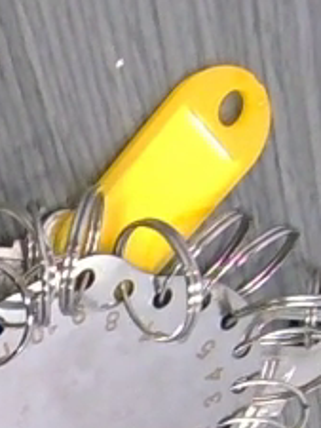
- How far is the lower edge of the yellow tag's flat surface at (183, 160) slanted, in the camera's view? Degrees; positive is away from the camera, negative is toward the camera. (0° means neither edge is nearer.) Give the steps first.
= Normal (right, down, forward): x=0.59, y=0.10, z=-0.80
Result: 4
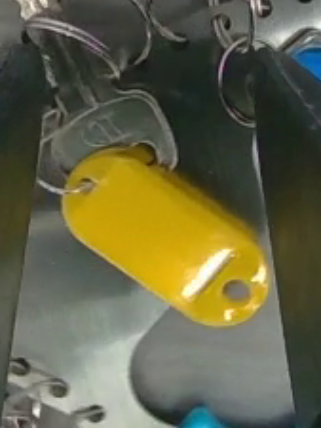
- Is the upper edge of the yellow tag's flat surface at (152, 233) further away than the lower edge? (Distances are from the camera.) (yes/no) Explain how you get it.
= Normal (right, down, forward): x=-0.03, y=0.20, z=-0.98
Result: no
